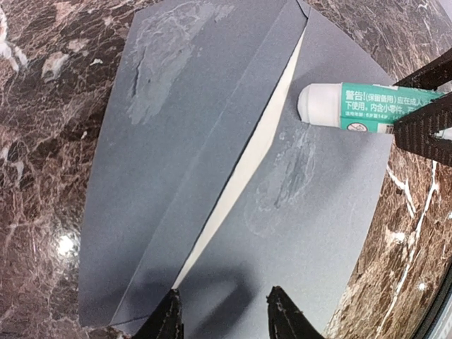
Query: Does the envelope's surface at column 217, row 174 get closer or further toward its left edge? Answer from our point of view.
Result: closer
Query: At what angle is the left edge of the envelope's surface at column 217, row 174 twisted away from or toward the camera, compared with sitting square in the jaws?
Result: 17 deg toward the camera
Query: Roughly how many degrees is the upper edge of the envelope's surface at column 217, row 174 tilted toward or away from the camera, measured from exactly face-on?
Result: 4 deg away from the camera
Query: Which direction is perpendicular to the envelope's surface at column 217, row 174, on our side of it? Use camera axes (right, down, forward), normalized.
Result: [0.29, -0.10, -0.95]
